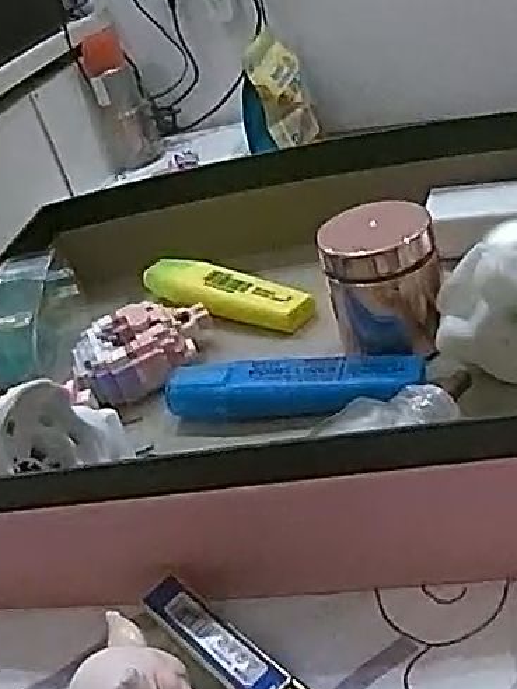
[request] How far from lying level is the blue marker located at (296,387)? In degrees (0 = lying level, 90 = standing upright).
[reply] 3°
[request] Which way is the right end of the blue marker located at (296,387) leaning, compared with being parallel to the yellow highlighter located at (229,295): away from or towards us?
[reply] Away from us
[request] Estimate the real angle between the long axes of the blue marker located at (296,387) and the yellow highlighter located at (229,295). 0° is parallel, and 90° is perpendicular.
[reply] 31°
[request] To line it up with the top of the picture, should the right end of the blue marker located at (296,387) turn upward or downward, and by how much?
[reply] Turn it downward by 6°
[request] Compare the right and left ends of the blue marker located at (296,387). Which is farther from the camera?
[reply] The left end
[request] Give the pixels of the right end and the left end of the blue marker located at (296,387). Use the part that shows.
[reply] (429,375) and (164,401)
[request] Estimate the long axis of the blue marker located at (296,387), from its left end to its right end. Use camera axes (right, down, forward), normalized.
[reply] [0.95, -0.11, -0.30]
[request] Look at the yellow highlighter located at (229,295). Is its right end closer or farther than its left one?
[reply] Closer
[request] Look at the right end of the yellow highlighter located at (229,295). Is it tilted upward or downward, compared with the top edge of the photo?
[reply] Downward
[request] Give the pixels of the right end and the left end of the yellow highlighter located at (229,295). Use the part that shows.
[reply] (315,321) and (142,270)
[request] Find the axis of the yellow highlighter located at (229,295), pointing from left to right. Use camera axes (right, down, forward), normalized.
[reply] [0.74, 0.25, -0.63]
